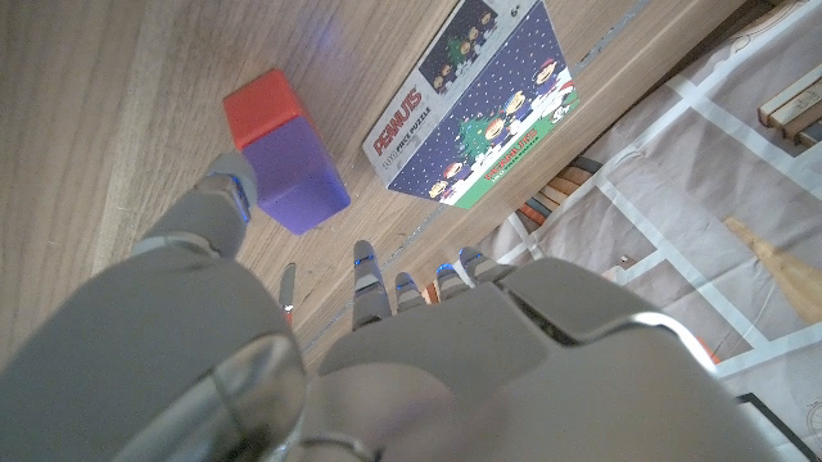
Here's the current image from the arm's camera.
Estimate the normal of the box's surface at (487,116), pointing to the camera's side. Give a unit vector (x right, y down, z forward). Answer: (0.46, 0.79, -0.41)
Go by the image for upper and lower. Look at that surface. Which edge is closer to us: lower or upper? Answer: upper
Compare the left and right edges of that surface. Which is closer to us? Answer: left
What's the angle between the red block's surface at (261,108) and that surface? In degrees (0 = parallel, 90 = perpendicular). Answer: 89°
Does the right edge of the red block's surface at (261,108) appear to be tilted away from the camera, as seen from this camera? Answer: no
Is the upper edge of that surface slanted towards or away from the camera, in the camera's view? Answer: away
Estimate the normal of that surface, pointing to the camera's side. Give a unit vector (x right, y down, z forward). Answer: (-0.16, -0.37, -0.92)
